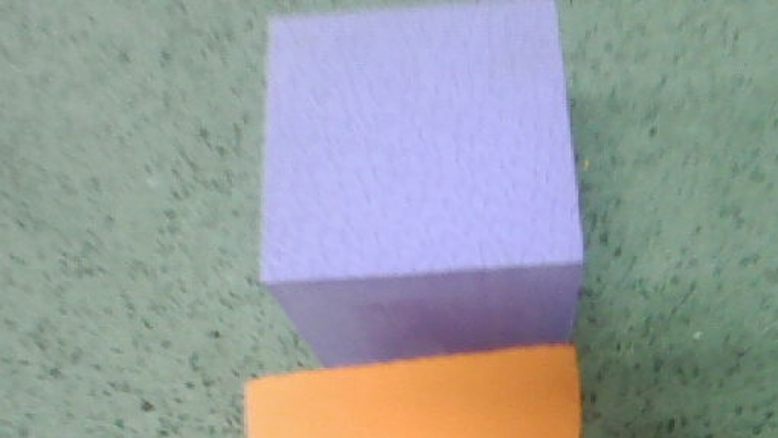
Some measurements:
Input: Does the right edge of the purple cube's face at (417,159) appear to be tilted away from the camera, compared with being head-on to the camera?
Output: no
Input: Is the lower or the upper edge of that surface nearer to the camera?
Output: lower
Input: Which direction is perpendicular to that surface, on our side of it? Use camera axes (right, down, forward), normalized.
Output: x=-0.18, y=-0.47, z=-0.86
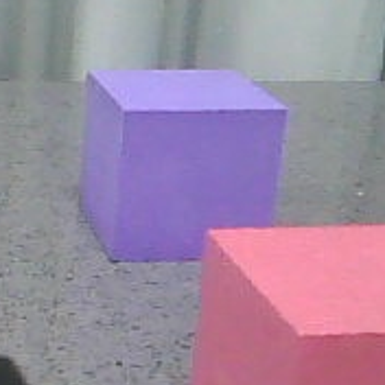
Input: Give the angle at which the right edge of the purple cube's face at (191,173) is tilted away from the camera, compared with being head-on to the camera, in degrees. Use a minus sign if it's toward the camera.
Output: 17
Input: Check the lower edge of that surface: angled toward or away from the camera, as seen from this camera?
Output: away
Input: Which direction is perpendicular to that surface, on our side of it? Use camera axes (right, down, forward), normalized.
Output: x=0.28, y=0.36, z=-0.89
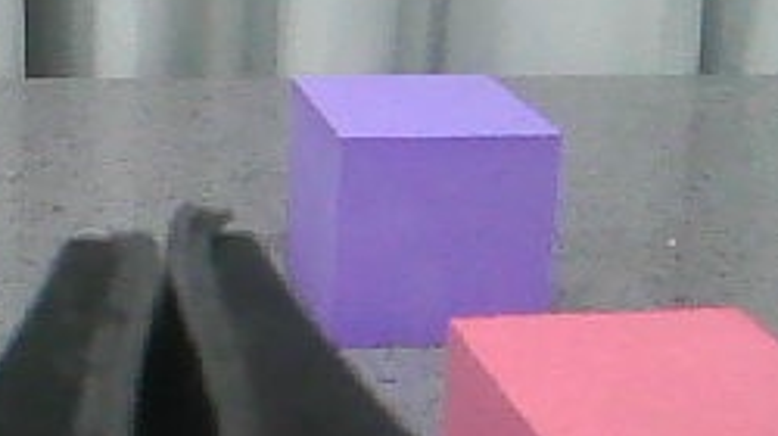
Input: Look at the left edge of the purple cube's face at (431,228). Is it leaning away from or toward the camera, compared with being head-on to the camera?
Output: toward
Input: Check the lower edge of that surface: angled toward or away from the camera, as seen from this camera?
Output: away
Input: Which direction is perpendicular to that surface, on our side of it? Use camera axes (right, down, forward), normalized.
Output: x=0.24, y=0.35, z=-0.90
